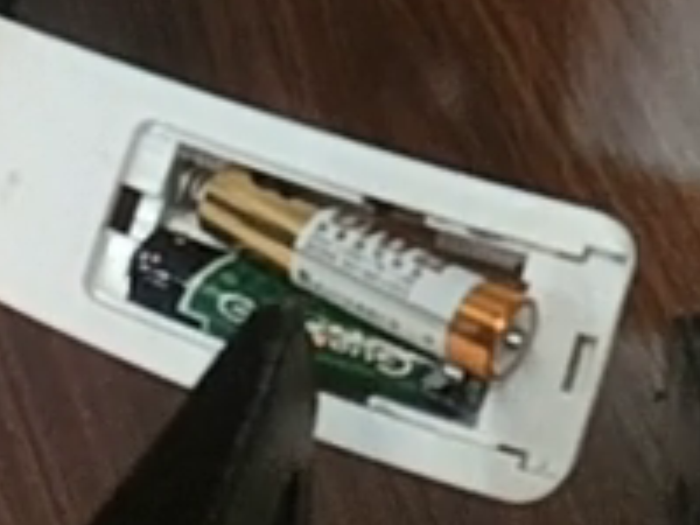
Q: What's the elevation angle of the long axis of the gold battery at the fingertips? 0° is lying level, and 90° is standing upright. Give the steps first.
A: Ends: right [529, 342]; left [191, 184]
Axis, left to right (right, down, forward): x=0.83, y=0.40, z=-0.39
Up: x=-0.48, y=0.02, z=-0.88
Result: 3 deg
